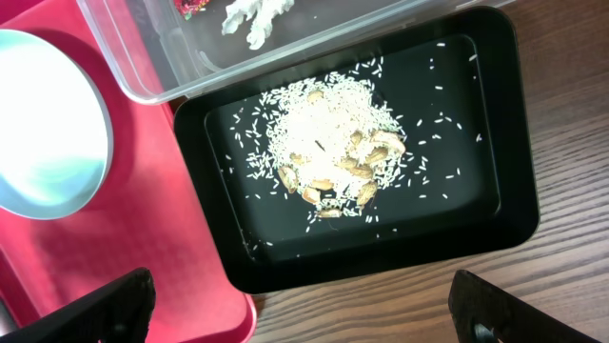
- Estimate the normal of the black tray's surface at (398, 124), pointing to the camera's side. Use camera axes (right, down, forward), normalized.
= [-0.12, 0.23, -0.96]
